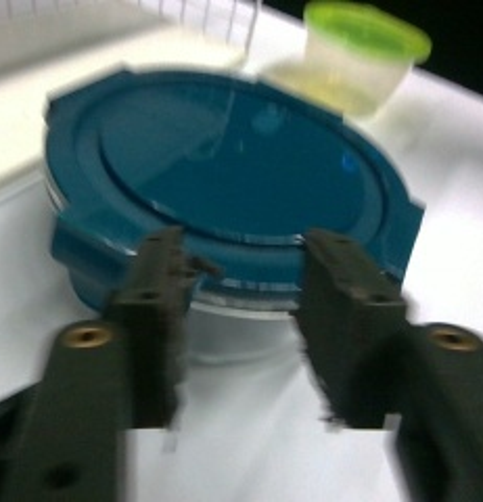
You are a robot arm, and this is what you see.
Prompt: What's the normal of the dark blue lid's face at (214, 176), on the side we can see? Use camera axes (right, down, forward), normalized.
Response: x=0.26, y=-0.68, z=-0.69

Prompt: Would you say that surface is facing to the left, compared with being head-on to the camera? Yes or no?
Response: no

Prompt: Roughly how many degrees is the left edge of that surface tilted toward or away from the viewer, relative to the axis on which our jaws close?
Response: toward the viewer by 11 degrees

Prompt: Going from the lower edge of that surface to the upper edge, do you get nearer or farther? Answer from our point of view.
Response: farther

